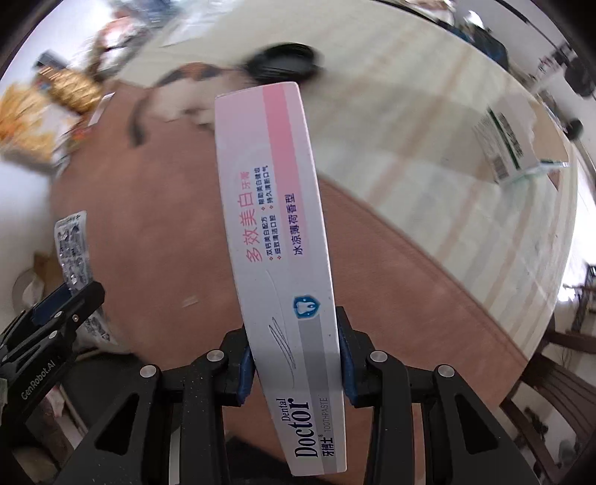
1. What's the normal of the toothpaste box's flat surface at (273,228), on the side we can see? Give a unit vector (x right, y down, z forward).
x=0.00, y=0.11, z=-0.99
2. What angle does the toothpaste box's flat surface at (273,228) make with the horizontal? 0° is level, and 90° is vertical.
14 degrees
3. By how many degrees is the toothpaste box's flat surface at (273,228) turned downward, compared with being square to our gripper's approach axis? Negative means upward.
-6
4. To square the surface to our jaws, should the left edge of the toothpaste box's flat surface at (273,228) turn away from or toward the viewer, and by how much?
Turn it 1 degree toward the viewer
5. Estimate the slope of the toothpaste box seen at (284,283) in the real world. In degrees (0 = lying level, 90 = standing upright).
11 degrees
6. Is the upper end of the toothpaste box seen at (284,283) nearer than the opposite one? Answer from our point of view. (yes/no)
Yes
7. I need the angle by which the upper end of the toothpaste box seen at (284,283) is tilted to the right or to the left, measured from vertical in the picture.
10 degrees left
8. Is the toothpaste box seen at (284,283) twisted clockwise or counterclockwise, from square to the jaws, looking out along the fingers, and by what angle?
9 degrees CCW
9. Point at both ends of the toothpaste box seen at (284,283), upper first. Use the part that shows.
(253,86) and (322,475)
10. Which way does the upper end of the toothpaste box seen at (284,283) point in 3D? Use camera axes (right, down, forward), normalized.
x=-0.16, y=-0.98, z=-0.08
